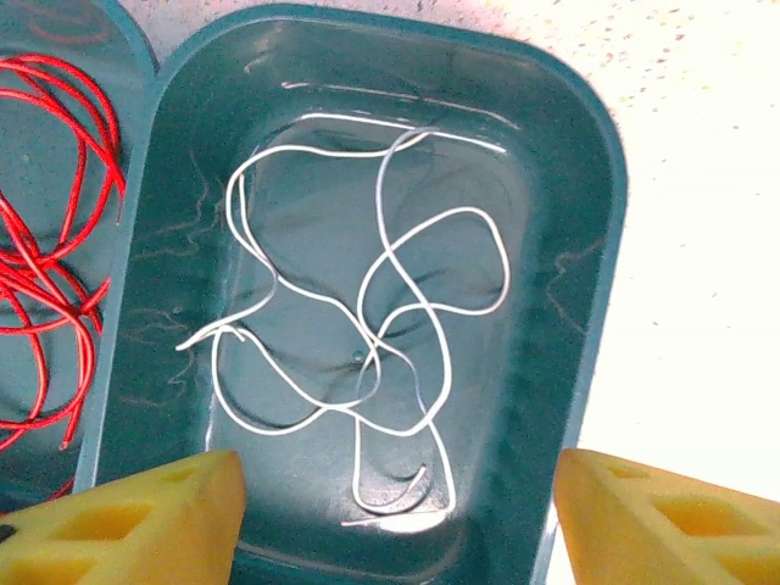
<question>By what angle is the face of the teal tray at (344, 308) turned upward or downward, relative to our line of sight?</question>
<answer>5 degrees downward</answer>
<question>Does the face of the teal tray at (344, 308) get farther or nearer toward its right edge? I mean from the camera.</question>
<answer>Nearer</answer>
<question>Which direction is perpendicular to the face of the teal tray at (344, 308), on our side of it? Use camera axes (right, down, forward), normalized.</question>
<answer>[-0.08, 0.05, -1.00]</answer>
